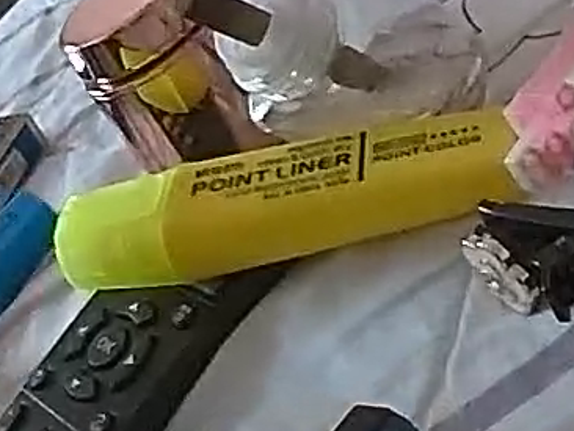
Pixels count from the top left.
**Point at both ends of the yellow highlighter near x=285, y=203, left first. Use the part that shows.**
x=55, y=256 and x=520, y=151

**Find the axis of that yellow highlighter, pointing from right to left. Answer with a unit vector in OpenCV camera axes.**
[-0.94, 0.20, 0.28]

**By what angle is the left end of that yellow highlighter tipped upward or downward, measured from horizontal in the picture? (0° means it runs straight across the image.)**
down by 13°

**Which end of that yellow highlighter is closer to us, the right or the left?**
right

